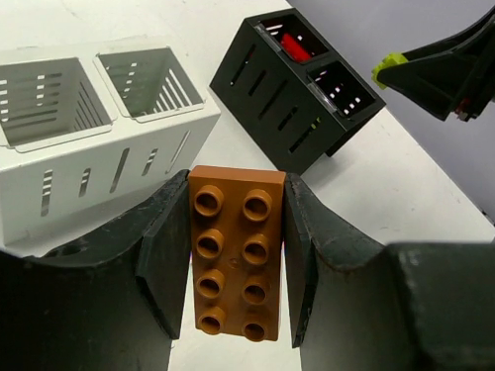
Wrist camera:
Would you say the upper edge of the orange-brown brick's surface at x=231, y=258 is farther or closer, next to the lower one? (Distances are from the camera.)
Closer
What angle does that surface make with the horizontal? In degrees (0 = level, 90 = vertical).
63 degrees
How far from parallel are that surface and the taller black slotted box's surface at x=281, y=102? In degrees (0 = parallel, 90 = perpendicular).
34 degrees
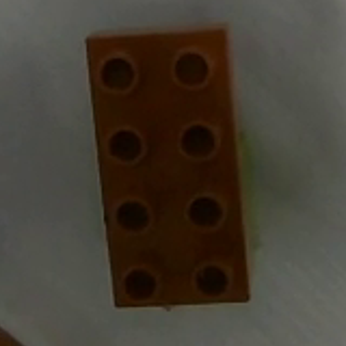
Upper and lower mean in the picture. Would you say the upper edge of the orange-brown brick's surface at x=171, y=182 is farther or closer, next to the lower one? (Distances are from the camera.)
Closer
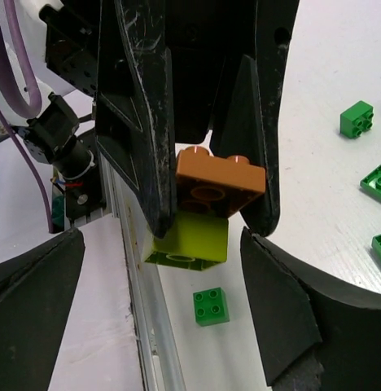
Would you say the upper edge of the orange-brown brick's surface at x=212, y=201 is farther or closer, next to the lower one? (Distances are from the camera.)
Closer
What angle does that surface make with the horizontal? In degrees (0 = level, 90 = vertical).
80 degrees
